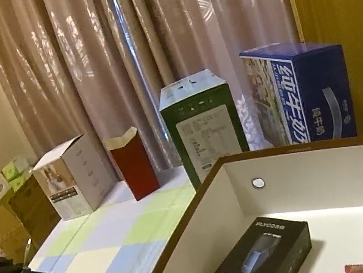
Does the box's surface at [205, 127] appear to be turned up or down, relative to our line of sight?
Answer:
down
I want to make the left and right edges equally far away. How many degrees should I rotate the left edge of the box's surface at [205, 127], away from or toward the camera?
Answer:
turn it away from the camera by 7 degrees
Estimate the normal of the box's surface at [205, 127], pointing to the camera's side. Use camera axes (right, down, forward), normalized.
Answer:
x=0.05, y=0.29, z=-0.96
